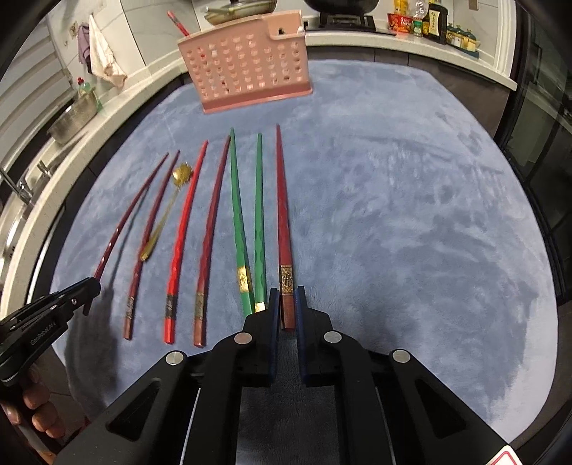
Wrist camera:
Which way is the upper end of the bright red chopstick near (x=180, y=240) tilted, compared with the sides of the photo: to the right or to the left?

right

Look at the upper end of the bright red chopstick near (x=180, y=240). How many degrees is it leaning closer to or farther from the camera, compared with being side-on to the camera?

35° farther

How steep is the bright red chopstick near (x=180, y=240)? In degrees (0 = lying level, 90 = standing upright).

0°

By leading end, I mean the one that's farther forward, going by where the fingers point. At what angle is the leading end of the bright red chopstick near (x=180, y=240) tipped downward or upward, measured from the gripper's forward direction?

45° up

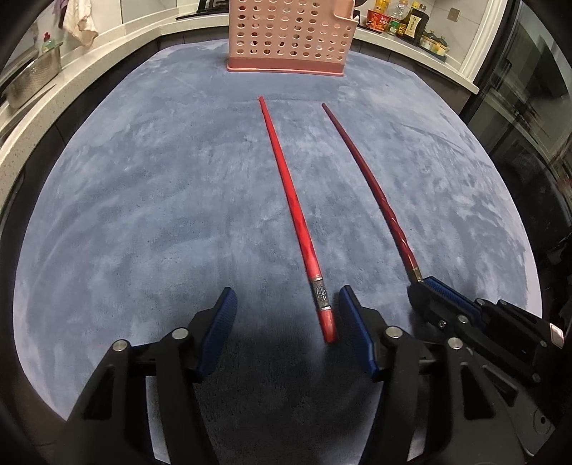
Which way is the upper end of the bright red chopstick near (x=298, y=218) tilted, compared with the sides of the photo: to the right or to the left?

left

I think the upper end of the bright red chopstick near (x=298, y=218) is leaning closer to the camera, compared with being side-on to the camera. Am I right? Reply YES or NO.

NO

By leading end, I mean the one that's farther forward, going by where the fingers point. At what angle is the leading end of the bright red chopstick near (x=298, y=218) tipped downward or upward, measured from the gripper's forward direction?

49° up

